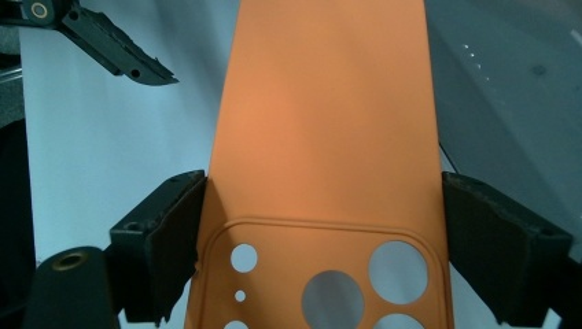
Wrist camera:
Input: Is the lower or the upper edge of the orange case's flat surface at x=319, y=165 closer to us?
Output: The lower edge
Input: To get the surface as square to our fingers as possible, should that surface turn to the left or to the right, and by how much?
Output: Turn it 2° to the right
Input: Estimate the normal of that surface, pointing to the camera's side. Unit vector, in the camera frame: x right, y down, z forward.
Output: x=-0.02, y=-0.36, z=-0.93
